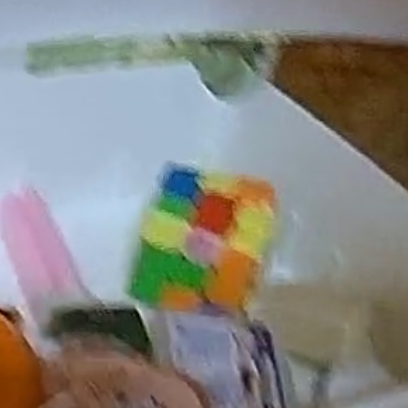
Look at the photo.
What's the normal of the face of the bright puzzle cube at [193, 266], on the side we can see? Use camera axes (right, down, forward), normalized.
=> [-0.28, 0.48, -0.83]
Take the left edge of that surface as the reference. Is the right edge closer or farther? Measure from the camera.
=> closer
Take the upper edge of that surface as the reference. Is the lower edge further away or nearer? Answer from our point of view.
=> further away
